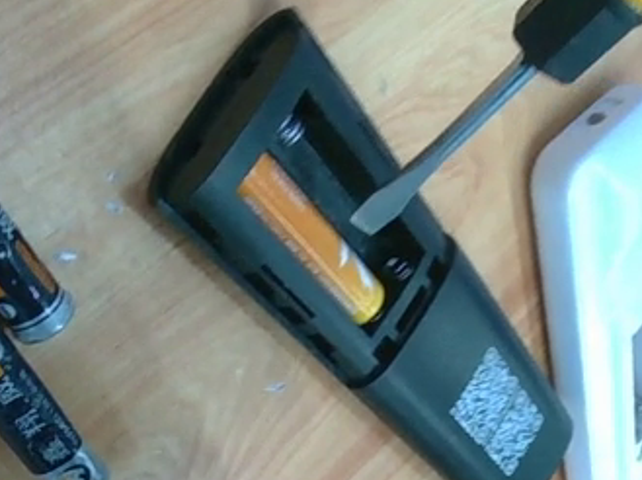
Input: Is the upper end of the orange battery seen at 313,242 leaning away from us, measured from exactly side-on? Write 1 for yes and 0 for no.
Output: 0
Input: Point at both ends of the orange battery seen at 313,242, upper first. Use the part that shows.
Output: 247,169 and 377,313
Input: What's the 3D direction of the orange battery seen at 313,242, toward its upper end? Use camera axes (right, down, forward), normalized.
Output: x=-0.54, y=-0.59, z=-0.60
